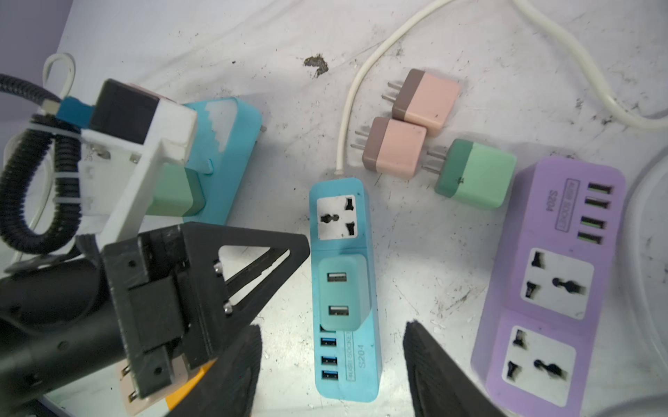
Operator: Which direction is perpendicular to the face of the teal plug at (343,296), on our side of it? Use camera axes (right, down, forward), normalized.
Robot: [-0.24, -0.13, -0.96]
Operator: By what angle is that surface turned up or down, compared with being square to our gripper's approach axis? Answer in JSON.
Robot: {"direction": "up", "degrees": 36}
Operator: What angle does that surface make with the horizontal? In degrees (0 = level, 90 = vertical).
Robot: 1°
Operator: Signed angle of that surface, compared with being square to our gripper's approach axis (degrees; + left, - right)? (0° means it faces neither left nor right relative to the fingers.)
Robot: 19
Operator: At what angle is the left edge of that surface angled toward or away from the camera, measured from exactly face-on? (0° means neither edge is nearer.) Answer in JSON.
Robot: {"direction": "away", "degrees": 12}
